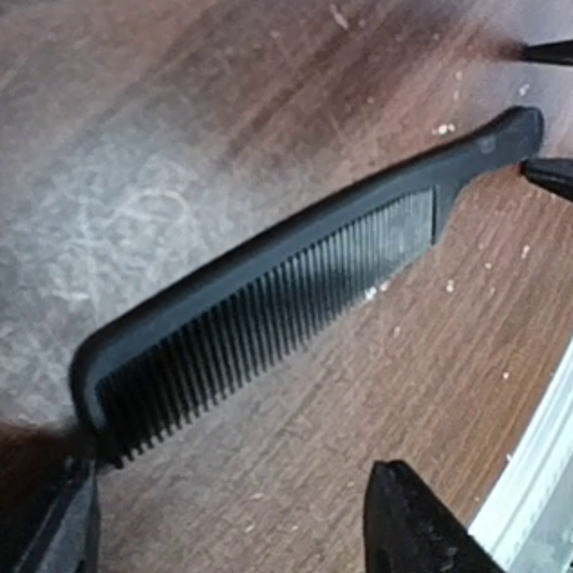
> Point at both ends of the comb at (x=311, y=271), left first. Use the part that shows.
(x=76, y=420) and (x=536, y=108)
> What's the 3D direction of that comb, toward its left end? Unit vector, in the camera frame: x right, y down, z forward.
(-0.68, 0.45, -0.57)
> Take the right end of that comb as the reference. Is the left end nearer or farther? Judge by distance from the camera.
nearer
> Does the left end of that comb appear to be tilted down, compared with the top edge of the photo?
yep
